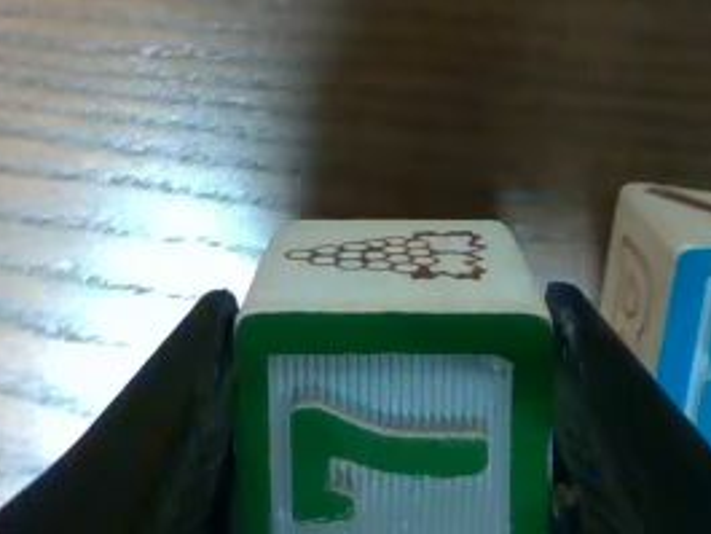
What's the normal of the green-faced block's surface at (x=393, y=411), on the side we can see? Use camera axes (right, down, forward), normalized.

x=-0.03, y=0.29, z=-0.96

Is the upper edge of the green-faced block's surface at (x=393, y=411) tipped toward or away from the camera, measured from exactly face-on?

Toward.

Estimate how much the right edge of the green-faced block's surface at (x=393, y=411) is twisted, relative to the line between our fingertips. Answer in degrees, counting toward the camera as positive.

0

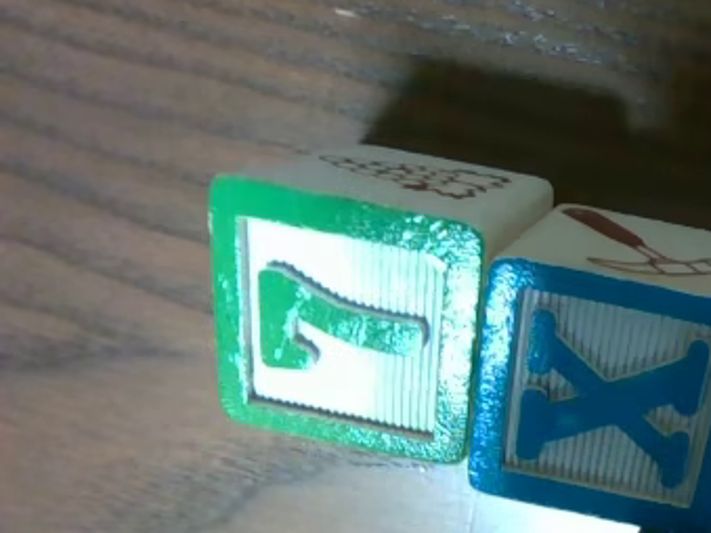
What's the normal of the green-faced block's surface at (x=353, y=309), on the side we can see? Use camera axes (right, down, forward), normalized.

x=-0.47, y=0.25, z=-0.85

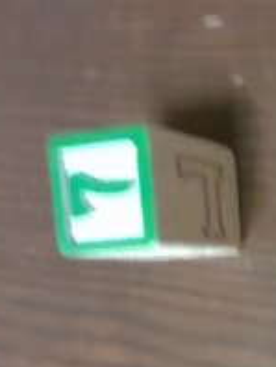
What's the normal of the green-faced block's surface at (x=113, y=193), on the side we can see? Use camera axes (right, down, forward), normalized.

x=-0.69, y=-0.09, z=-0.72

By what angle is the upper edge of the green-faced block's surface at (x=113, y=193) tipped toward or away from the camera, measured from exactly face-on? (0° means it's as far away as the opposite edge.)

Away by 6 degrees.

